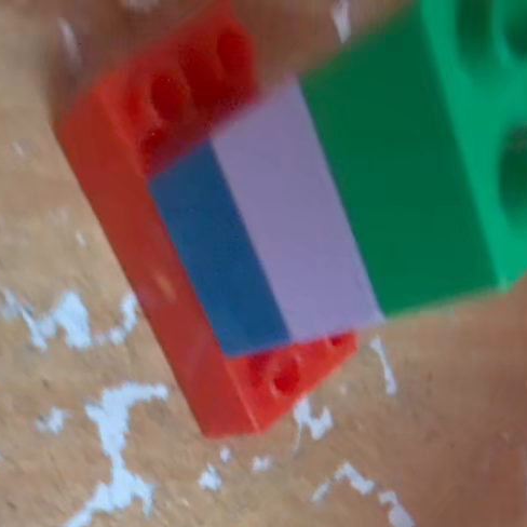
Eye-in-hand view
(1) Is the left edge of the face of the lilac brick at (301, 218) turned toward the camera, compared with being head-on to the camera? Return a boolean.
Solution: False
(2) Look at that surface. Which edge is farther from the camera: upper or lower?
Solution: Lower
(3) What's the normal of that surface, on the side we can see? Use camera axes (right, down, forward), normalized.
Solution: (-0.65, 0.41, -0.64)
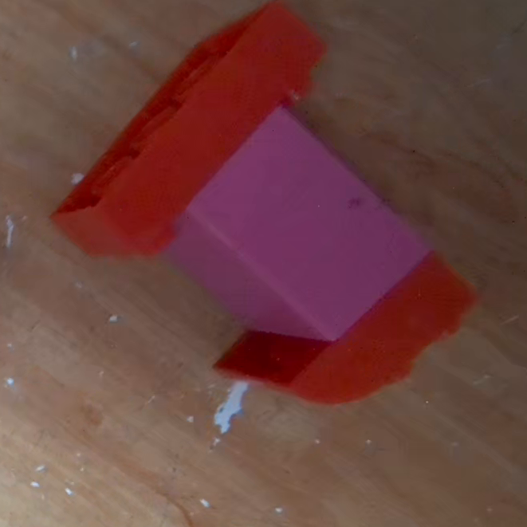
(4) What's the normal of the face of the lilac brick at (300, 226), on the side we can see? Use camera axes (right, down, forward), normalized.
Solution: (0.59, 0.04, -0.81)
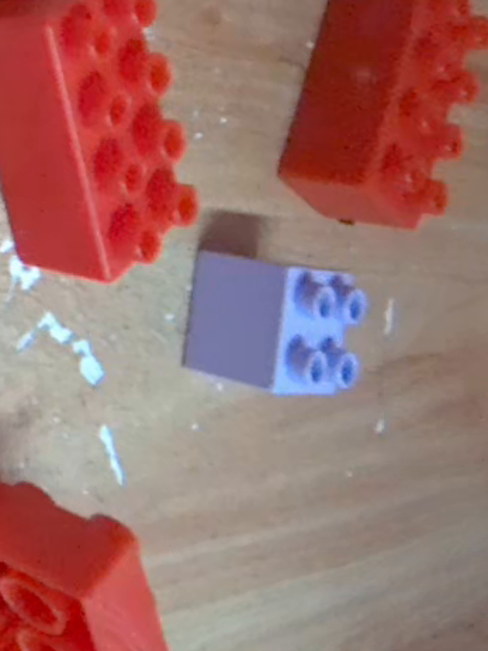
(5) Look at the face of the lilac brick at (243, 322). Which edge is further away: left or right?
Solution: Left
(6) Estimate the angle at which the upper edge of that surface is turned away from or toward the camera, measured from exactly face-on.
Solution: Toward by 3 degrees
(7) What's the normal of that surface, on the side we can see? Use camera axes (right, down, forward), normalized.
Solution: (-0.37, 0.04, -0.93)
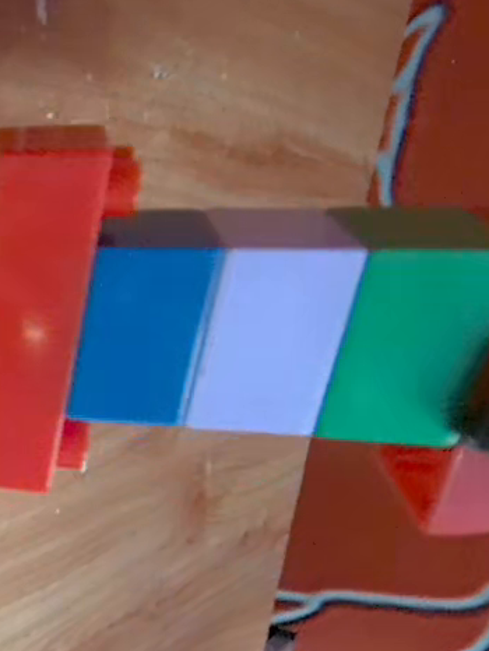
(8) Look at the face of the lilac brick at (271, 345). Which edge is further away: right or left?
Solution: Right
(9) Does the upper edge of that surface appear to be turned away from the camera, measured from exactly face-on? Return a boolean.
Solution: False
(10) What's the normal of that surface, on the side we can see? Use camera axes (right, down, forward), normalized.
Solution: (0.21, 0.33, -0.92)
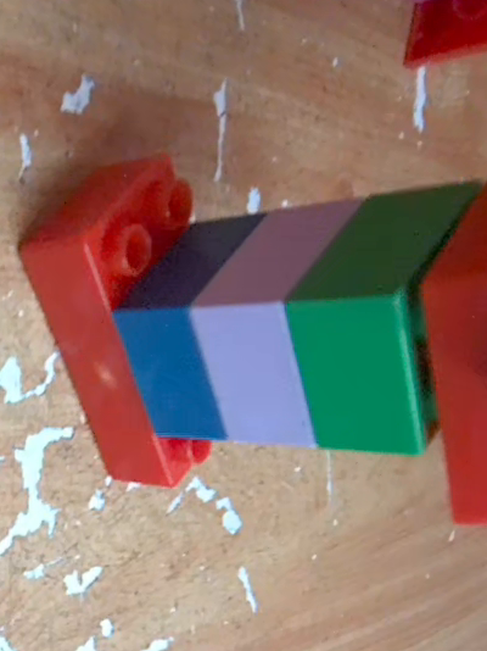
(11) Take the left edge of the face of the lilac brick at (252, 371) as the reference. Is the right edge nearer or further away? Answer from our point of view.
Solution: Nearer
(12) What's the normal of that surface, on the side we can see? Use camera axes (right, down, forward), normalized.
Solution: (-0.41, 0.49, -0.77)
